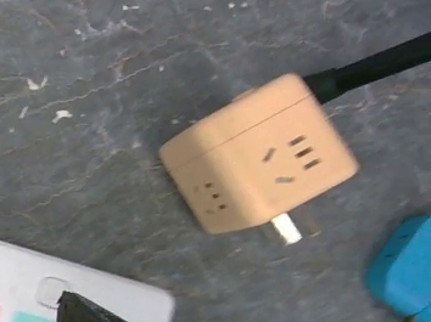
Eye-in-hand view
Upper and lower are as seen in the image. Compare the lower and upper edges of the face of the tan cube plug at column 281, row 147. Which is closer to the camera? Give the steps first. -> Normal (right, down, forward): (0.42, -0.22, -0.88)
Result: Lower.
